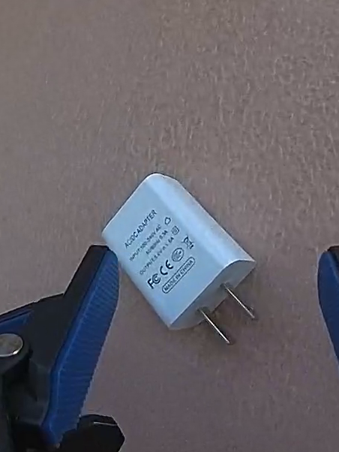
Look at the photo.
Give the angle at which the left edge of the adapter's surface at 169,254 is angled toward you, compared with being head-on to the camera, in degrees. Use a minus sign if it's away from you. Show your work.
Normal (right, down, forward): x=-0.54, y=-0.12, z=-0.84
Result: -33

